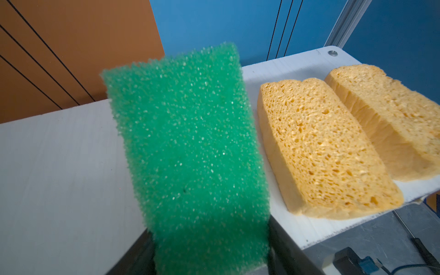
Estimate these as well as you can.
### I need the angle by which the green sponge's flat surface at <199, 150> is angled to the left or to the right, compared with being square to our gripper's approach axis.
10° right

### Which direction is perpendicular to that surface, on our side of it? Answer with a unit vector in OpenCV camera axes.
[0.20, -0.02, -0.98]

